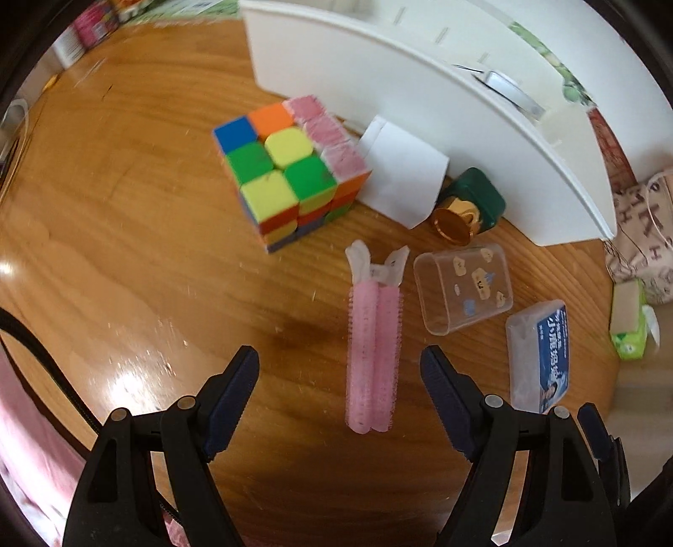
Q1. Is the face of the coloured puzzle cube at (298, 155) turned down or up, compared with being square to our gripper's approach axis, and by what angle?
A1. up by 22 degrees

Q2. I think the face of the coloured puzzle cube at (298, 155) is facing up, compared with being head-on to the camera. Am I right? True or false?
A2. true

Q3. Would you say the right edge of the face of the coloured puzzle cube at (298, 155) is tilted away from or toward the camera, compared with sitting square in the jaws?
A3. away from the camera

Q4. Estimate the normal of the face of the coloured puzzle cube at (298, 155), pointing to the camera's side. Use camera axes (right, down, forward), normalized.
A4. (0.19, -0.14, -0.97)

